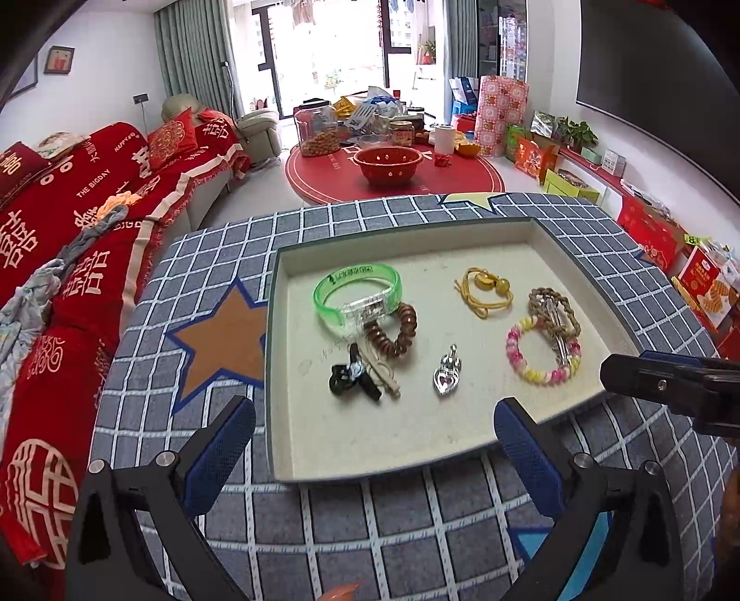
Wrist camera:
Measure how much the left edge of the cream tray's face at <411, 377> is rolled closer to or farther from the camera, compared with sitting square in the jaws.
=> 4 degrees farther
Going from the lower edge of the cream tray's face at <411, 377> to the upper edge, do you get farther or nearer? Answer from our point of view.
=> farther
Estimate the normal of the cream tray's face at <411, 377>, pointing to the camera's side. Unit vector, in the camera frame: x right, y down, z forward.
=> x=-0.07, y=-0.69, z=-0.72
